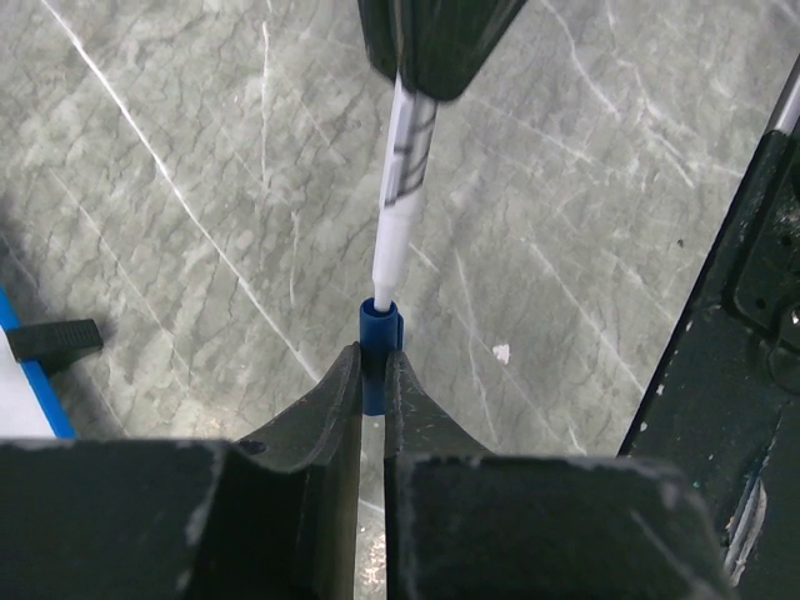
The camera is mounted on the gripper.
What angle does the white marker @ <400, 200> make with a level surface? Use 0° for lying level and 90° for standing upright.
48°

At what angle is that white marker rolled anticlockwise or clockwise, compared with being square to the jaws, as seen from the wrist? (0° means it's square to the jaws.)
clockwise by 10°

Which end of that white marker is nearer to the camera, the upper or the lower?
upper

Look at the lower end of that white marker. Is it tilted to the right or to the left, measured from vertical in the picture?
left

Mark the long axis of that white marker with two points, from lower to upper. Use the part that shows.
<379, 310> and <423, 79>

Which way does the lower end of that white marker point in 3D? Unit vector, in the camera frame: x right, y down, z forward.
(-0.17, 0.80, 0.57)

